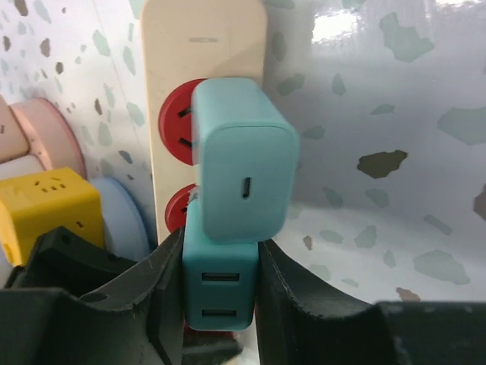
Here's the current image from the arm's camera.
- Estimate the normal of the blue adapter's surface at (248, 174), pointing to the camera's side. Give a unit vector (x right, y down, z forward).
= x=0.08, y=0.55, z=-0.83
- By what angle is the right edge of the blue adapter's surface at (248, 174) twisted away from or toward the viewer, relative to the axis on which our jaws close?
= 2° away
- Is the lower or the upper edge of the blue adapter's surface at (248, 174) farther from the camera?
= lower
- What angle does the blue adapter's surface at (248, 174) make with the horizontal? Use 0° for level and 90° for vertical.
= 41°
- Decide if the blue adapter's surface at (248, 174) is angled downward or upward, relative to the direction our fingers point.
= up
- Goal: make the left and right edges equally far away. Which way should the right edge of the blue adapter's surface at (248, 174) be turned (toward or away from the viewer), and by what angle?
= turn it 7° toward the viewer
